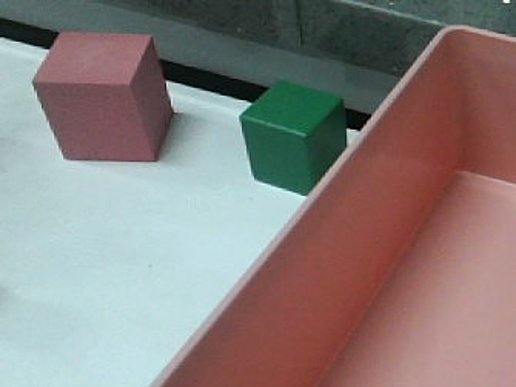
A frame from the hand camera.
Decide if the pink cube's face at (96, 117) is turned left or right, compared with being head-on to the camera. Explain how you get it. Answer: Normal (right, down, forward): [-0.14, 0.65, -0.75]
Result: left
